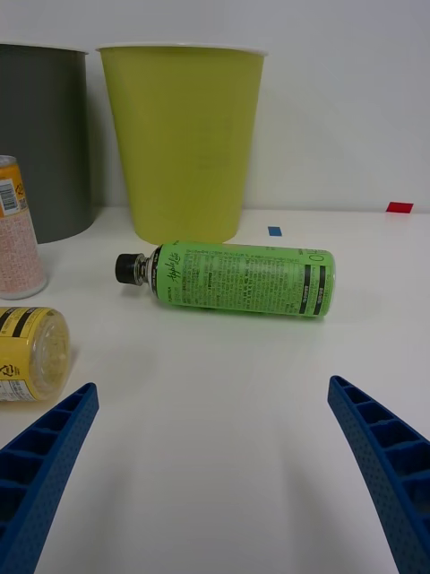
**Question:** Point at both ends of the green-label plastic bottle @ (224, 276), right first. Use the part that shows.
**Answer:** (334, 283) and (116, 270)

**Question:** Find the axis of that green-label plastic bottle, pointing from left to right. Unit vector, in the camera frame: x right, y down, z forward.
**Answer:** [0.99, 0.06, -0.09]

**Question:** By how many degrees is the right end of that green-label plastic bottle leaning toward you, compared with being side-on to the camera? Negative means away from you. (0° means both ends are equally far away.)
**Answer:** 4

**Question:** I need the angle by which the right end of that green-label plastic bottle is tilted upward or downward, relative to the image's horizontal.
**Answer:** Down by 3 degrees

